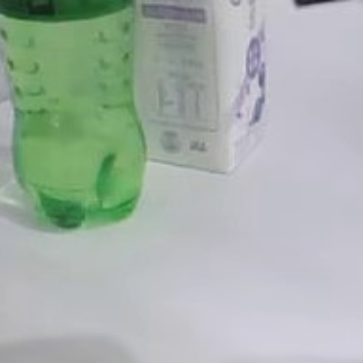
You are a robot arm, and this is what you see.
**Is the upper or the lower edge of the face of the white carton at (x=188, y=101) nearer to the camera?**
Upper.

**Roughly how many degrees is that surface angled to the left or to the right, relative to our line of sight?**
Left by 27 degrees.

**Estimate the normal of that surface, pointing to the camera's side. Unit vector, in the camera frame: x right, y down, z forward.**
[-0.43, 0.43, -0.79]

